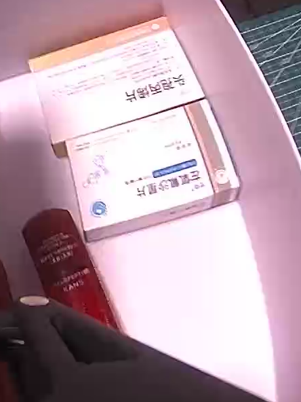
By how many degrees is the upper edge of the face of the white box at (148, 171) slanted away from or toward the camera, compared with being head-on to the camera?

27 deg away

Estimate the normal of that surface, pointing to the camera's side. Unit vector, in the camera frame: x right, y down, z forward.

[0.00, -0.40, -0.92]

